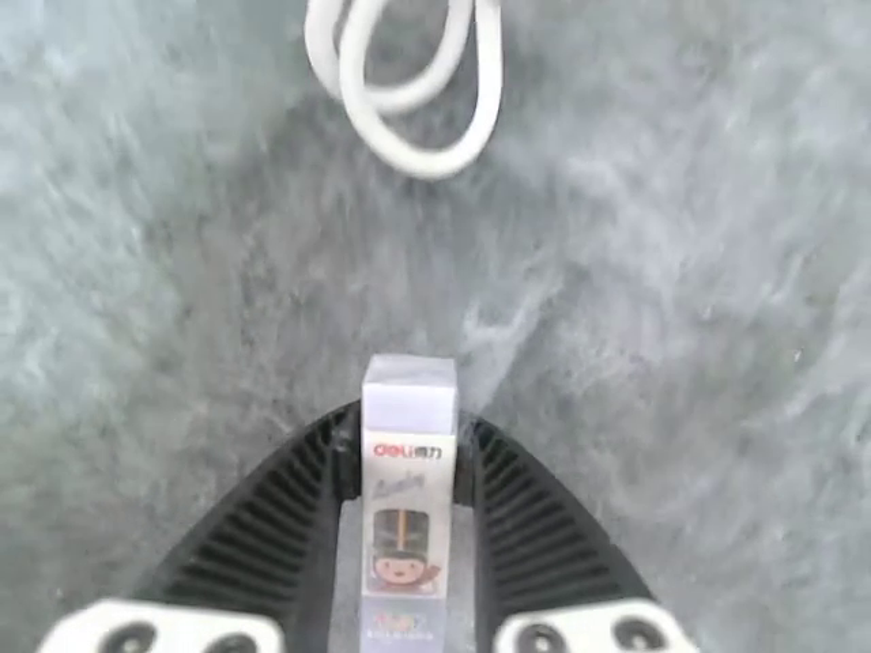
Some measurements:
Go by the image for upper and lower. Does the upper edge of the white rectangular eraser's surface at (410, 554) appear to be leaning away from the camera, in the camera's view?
No

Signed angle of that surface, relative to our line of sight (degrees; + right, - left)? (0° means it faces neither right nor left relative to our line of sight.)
1

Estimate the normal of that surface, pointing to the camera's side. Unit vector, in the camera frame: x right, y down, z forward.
x=0.04, y=0.34, z=-0.94

